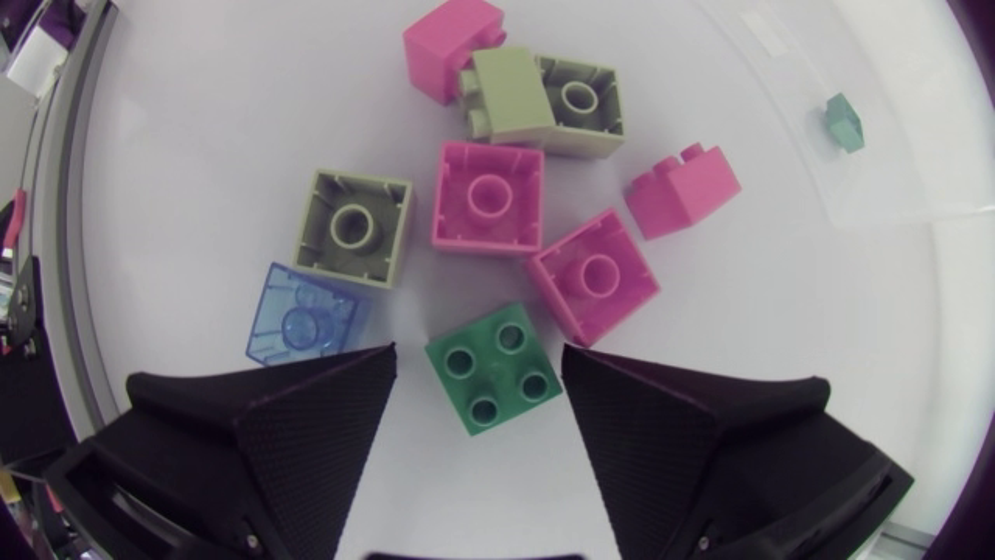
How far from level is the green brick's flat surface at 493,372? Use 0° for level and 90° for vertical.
6°

